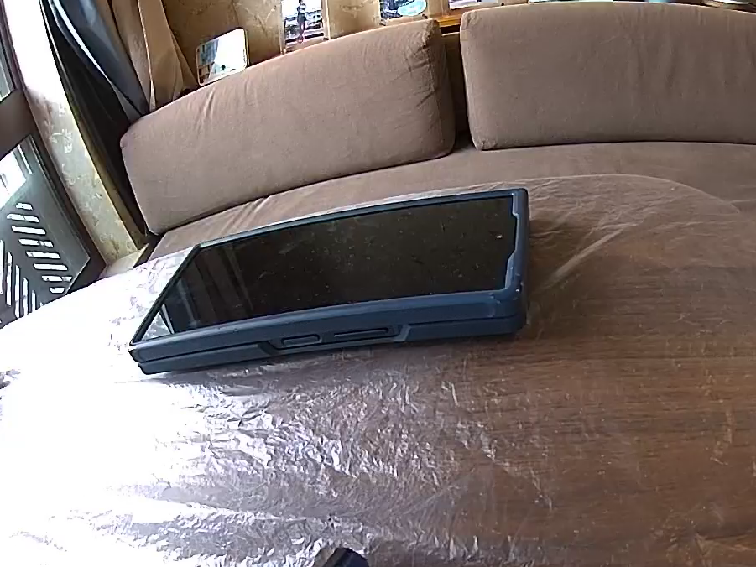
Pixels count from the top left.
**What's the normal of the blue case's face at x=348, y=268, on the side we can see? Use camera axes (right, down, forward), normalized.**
[-0.29, -0.76, -0.59]

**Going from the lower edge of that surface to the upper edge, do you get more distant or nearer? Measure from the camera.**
more distant

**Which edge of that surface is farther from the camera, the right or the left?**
left

